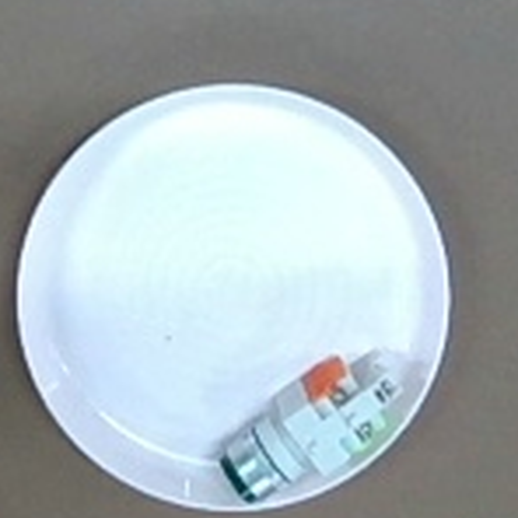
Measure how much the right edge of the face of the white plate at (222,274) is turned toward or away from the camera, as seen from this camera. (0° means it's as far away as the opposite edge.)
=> away by 2°
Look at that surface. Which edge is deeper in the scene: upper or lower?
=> lower
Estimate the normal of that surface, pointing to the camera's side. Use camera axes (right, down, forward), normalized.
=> x=0.05, y=0.21, z=-0.98
